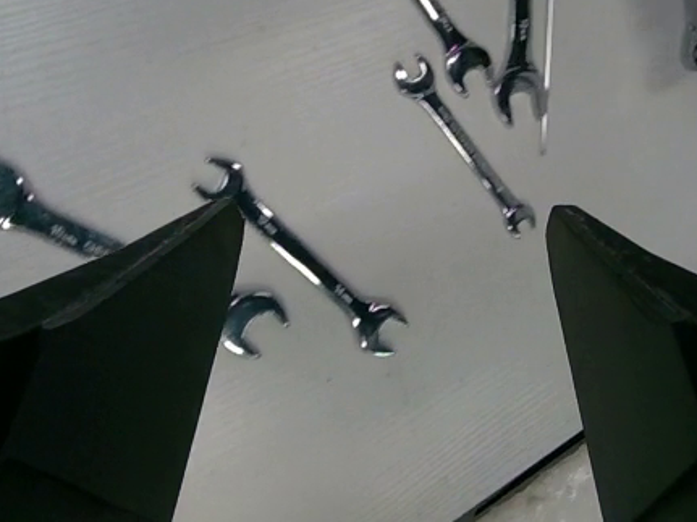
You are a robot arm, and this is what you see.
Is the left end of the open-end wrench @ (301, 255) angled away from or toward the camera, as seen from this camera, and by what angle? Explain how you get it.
Ends: left (205, 161); right (397, 349)
Axis, right to left (right, down, forward): x=-0.67, y=-0.66, z=-0.35
Result: 18° toward the camera
